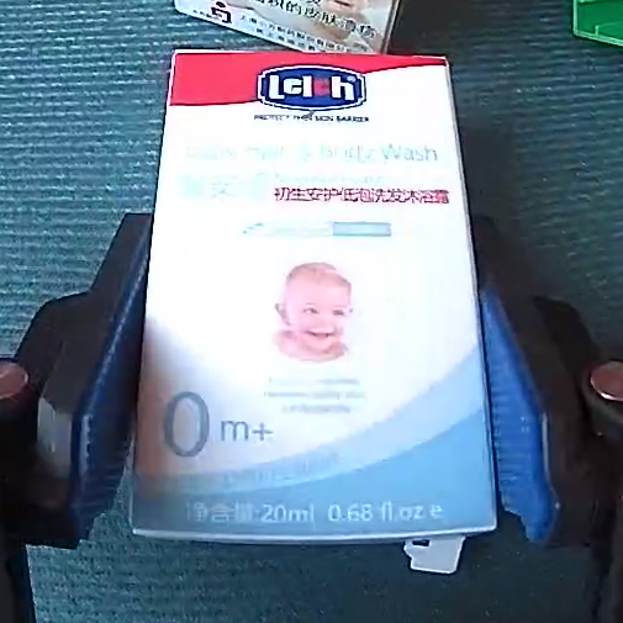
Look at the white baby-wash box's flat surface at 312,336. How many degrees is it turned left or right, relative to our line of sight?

right by 4 degrees

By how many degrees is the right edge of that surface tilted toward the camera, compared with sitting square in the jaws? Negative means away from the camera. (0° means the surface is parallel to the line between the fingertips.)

-2

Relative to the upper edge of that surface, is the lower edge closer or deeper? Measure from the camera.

closer

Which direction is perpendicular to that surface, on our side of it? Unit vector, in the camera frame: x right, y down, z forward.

x=0.07, y=-0.28, z=-0.96

